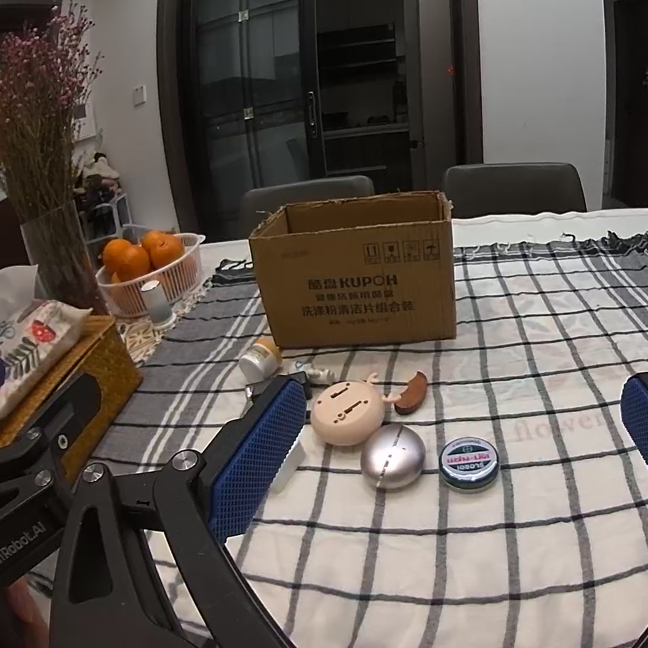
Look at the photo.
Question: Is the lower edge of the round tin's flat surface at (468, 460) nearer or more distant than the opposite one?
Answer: nearer

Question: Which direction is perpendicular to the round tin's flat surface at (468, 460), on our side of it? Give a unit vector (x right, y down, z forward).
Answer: [-0.22, -0.83, -0.52]

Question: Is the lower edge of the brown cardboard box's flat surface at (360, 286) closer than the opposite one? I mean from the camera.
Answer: nope

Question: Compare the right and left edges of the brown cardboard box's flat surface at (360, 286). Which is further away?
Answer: the left edge

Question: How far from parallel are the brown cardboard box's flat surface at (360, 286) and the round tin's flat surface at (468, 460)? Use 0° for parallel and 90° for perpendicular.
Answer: 90 deg

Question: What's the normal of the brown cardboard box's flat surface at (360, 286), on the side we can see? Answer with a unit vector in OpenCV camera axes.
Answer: [-0.21, 0.56, -0.80]

